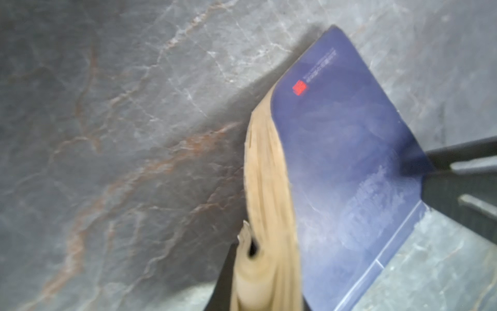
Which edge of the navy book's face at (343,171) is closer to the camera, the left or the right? the left edge
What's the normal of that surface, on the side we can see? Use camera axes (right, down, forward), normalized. [0.16, 0.04, -0.99]
